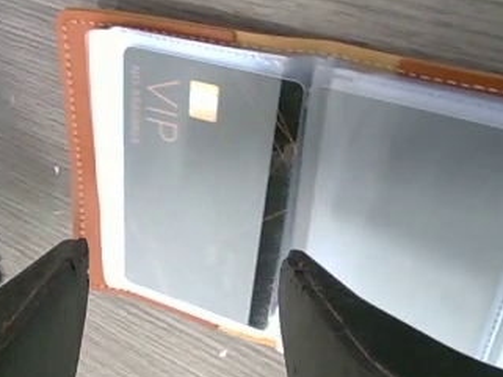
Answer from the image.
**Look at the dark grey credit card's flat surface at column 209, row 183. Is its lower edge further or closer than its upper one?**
Further

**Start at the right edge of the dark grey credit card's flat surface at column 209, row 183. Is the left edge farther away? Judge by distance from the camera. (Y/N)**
Y

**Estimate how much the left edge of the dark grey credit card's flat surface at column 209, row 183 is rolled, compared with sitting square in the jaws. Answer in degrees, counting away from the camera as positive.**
27

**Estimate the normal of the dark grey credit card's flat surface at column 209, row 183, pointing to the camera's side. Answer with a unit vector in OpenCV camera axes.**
(-0.38, 0.43, -0.82)

